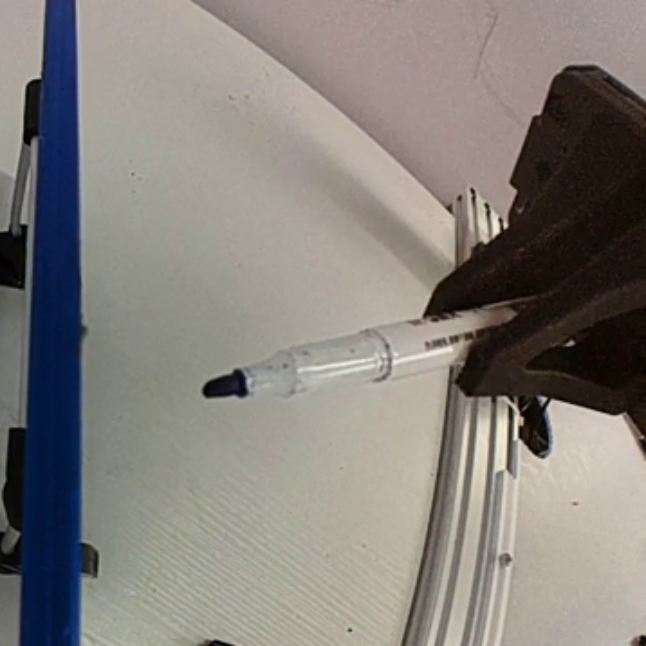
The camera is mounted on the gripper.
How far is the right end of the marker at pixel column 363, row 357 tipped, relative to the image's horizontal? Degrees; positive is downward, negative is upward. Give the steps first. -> Ends: right column 522, row 318; left column 203, row 395
Result: -14
